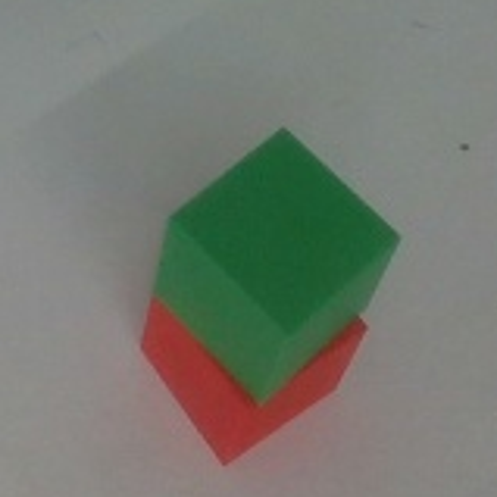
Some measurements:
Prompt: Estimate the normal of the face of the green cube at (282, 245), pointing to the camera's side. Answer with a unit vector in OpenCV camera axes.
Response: (0.14, -0.46, -0.88)

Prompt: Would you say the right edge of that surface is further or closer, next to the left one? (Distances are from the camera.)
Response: Further.

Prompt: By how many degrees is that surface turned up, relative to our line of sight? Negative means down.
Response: 28

